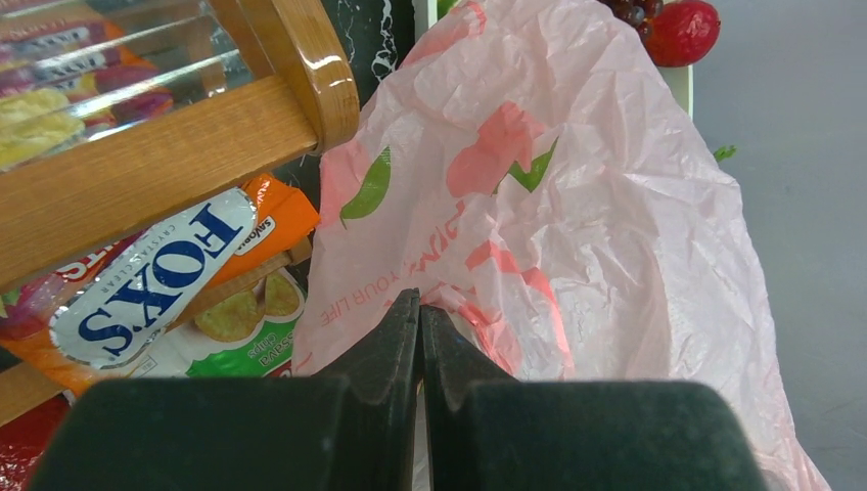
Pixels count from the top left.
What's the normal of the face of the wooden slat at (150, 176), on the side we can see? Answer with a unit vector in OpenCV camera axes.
x=0.43, y=-0.07, z=-0.90

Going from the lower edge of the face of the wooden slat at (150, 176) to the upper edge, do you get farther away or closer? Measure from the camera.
farther away

